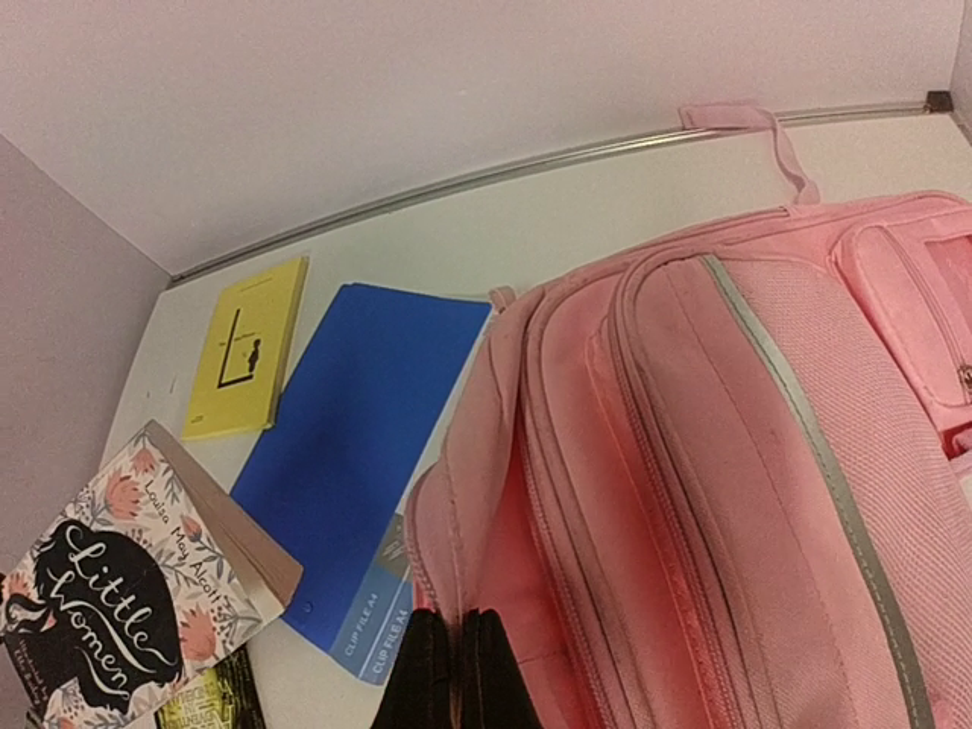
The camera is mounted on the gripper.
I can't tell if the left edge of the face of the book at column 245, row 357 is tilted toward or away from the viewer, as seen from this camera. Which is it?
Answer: Away
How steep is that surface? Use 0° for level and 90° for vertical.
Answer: 1 degree
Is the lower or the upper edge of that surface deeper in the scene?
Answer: The upper edge
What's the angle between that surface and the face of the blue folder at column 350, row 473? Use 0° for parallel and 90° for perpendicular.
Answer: 2 degrees
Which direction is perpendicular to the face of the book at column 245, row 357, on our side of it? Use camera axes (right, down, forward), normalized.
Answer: [-0.38, -0.45, -0.81]
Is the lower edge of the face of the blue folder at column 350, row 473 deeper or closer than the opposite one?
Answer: Closer
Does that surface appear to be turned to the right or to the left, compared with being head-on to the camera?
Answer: Left
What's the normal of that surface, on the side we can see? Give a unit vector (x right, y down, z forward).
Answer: [-0.39, -0.46, -0.79]
